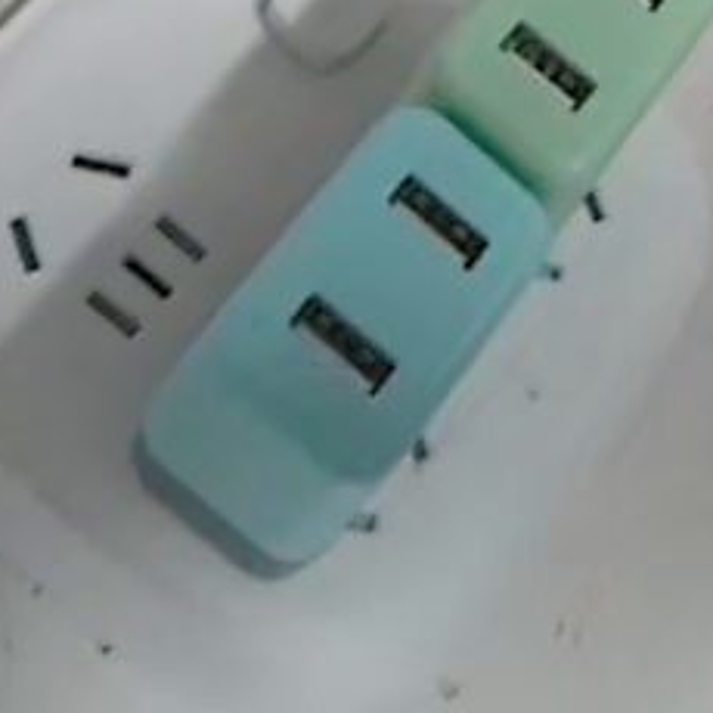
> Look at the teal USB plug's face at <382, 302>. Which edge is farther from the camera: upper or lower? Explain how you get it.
Normal (right, down, forward): [0.24, -0.27, -0.93]
Result: Upper
